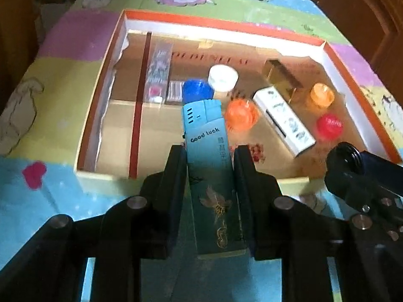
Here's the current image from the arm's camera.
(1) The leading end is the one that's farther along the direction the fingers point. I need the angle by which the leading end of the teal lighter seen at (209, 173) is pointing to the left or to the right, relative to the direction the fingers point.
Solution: Left by 11°
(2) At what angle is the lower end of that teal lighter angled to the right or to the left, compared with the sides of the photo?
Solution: Right by 10°
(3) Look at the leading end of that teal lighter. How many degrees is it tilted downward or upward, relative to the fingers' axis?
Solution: Up by 35°
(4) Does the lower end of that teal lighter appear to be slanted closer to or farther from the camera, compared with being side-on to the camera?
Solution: Closer
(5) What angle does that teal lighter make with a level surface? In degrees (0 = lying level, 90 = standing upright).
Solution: 7°
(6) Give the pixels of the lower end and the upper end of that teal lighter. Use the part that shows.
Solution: (223, 254) and (196, 90)
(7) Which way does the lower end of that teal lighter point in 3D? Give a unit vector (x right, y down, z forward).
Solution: (0.13, 0.90, -0.42)
